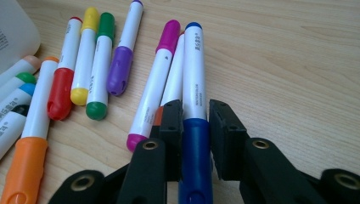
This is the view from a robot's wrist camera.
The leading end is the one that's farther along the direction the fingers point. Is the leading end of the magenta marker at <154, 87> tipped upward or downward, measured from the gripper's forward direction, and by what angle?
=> Upward by 43°.
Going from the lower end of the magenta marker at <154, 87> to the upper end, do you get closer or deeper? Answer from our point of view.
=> Deeper.
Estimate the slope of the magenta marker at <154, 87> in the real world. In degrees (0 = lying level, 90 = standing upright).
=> 2°.
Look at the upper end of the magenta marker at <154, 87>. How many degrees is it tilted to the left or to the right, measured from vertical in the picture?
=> To the right by 18°.
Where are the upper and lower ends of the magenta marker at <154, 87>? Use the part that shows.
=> <177, 20> and <133, 152>
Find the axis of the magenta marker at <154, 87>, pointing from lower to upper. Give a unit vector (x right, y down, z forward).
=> [0.20, -0.85, 0.50]
